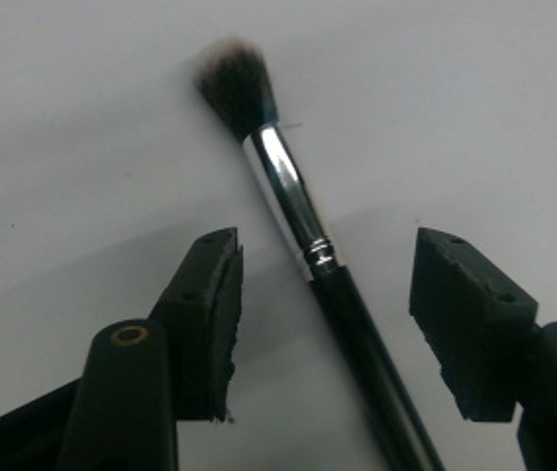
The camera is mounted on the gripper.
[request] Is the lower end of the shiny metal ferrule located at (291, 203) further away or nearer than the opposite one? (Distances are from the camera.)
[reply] Nearer
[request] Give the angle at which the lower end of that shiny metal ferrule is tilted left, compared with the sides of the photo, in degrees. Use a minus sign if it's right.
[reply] -25
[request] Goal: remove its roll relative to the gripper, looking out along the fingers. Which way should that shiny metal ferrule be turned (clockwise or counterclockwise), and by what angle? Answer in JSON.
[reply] {"turn": "clockwise", "degrees": 27}
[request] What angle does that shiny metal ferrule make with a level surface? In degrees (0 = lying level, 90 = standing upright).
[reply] 0 deg
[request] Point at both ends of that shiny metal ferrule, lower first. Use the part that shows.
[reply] (324, 274) and (257, 130)
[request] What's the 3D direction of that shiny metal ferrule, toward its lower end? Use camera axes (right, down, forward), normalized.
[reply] (0.41, 0.90, -0.15)
